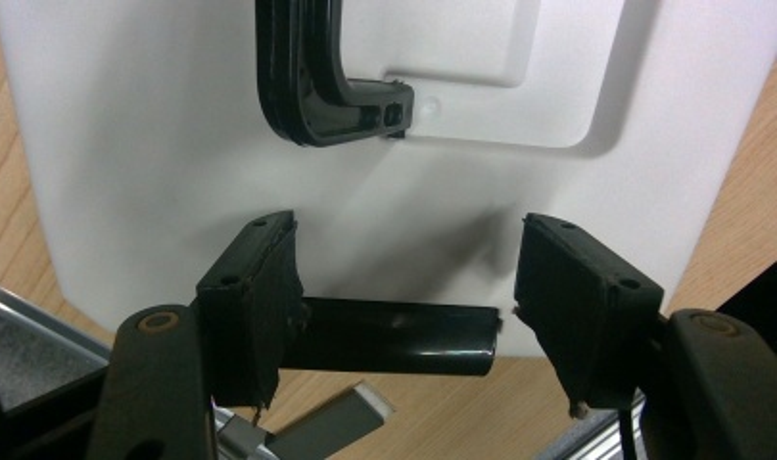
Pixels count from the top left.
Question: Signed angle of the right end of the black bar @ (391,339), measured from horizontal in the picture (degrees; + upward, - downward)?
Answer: -2

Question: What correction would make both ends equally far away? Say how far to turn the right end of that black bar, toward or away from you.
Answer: Turn it 6° toward me

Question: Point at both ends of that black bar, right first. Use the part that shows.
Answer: (500,343) and (284,334)

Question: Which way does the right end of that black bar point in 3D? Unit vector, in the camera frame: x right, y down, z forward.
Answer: x=1.00, y=0.05, z=0.08

